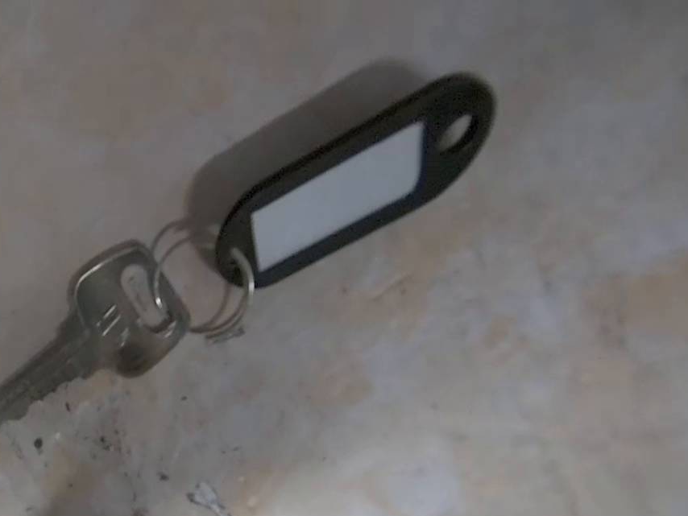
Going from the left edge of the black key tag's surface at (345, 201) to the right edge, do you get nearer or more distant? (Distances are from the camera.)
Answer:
More distant
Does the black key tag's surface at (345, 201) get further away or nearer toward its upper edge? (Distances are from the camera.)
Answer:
Nearer
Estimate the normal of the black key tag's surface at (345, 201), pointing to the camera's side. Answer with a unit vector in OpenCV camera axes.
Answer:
x=0.46, y=0.21, z=-0.86
